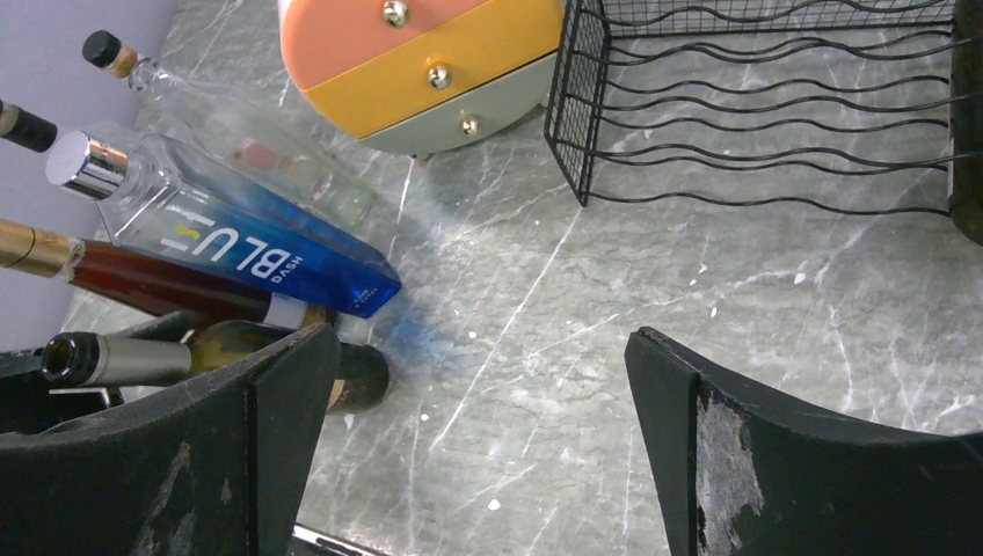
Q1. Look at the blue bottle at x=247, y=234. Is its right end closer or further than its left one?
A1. further

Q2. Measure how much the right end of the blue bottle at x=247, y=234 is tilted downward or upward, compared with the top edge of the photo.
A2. down by 21 deg

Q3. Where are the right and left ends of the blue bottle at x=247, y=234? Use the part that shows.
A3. x=397, y=293 and x=47, y=156

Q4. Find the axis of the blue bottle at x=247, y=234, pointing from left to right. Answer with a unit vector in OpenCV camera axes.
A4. [0.38, 0.24, 0.89]

